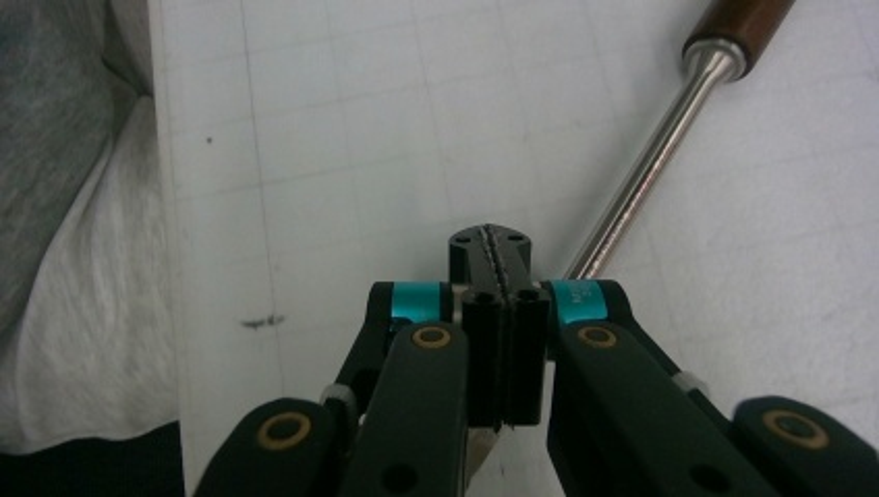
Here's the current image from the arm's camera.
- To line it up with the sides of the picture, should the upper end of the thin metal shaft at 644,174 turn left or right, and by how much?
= Turn it 32 degrees left
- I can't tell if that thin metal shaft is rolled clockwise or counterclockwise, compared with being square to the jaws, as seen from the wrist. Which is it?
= Clockwise
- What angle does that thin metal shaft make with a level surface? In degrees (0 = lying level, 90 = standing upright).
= 5 degrees
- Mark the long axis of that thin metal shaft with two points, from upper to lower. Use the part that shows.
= 726,42 and 575,283
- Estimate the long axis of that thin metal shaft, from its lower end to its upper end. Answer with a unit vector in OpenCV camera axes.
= (0.54, -0.84, 0.05)
